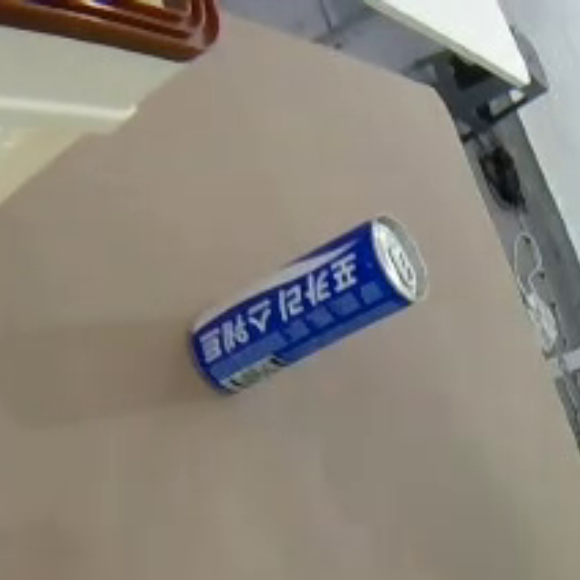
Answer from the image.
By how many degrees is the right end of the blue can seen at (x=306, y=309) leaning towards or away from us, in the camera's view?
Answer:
Towards us by 27°
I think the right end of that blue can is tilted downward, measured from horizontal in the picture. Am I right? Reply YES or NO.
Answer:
NO
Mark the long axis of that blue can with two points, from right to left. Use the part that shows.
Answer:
(x=417, y=249) and (x=198, y=373)
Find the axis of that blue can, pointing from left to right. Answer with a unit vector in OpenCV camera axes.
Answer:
(0.77, -0.44, -0.45)
